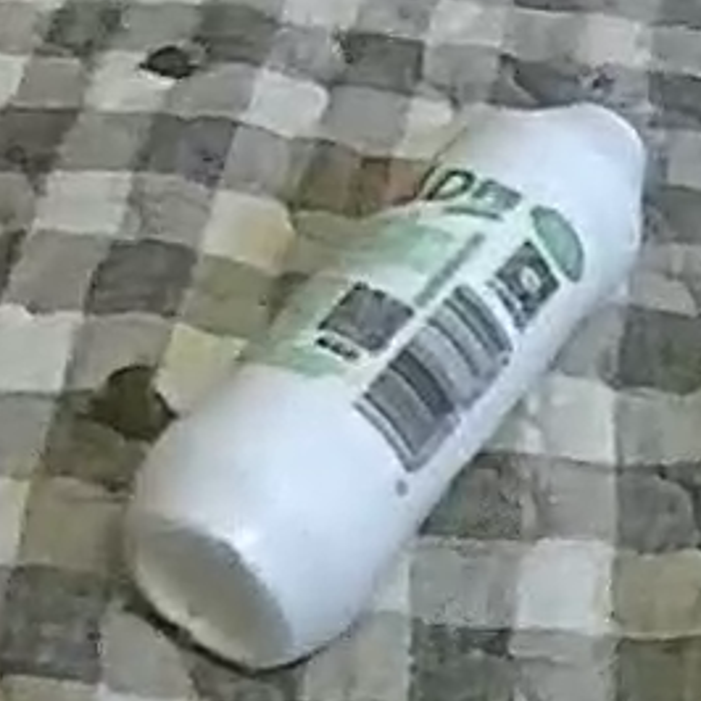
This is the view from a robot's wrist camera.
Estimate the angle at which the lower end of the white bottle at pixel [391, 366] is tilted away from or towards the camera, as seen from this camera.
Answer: 35 degrees towards
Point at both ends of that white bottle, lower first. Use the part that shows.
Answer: [176, 630] and [621, 116]
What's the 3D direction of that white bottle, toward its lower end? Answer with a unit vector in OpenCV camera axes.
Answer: [-0.56, 0.63, -0.54]
